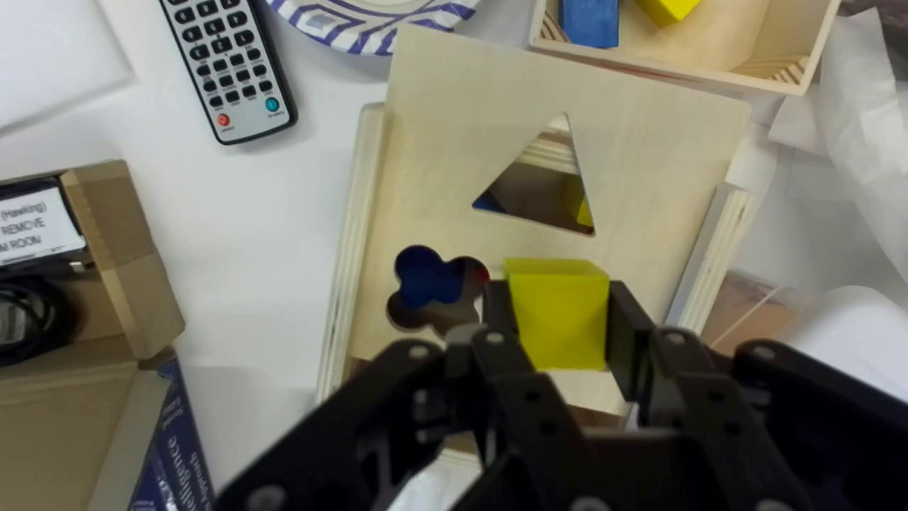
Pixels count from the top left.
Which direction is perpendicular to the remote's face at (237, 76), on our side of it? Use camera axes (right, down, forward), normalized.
[-0.05, 0.29, -0.95]
